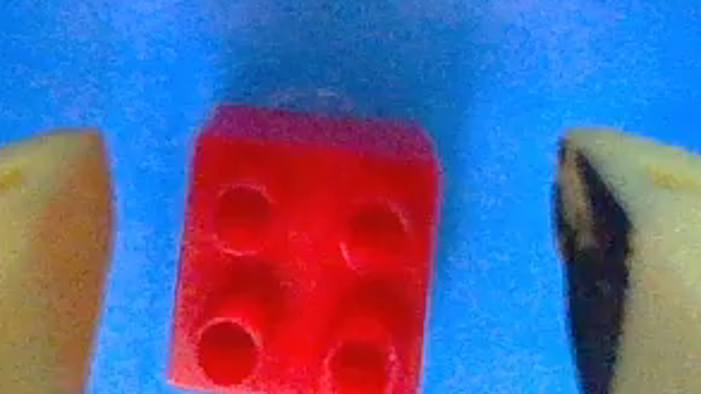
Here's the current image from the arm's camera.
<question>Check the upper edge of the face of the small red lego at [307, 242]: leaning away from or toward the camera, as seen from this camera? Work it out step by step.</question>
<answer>Normal (right, down, forward): [0.01, 0.25, -0.97]
Result: toward the camera</answer>
